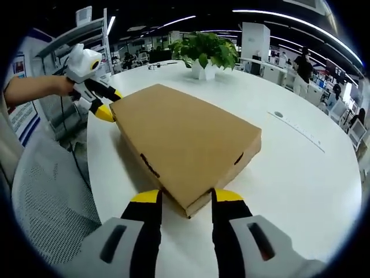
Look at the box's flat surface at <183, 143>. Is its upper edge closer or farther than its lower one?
Farther
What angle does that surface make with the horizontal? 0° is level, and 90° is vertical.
2°
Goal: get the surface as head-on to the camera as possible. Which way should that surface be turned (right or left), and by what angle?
Turn it 6° right
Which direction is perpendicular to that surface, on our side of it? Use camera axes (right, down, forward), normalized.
(-0.07, -0.72, -0.69)
